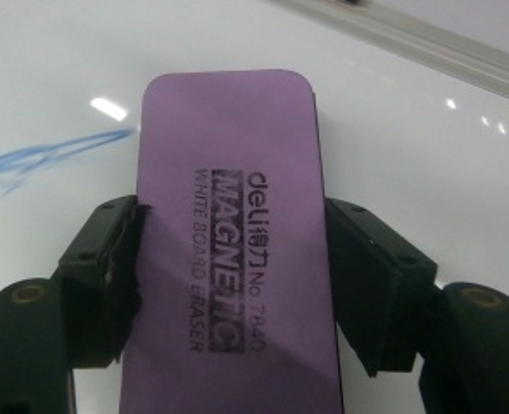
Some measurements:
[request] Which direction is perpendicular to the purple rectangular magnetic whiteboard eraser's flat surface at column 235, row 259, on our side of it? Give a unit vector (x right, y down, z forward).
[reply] (0.09, -0.30, -0.95)
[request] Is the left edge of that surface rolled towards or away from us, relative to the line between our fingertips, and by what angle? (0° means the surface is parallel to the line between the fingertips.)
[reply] away from us by 5 degrees
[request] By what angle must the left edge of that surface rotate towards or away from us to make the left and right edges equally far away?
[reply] turn it away from us by 2 degrees
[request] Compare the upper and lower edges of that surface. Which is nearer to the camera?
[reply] the lower edge
